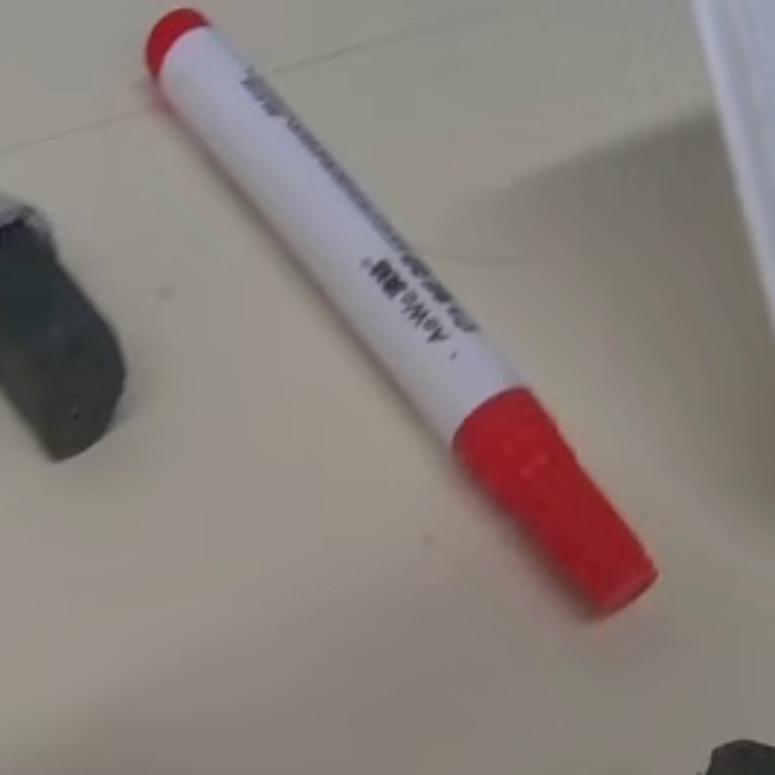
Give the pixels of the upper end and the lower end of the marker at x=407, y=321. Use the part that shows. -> x=161, y=20 and x=631, y=600
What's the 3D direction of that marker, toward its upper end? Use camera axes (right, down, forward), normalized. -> (-0.52, -0.66, 0.53)
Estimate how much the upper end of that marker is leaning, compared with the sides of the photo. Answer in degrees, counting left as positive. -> 39
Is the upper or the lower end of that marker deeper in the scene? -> Upper
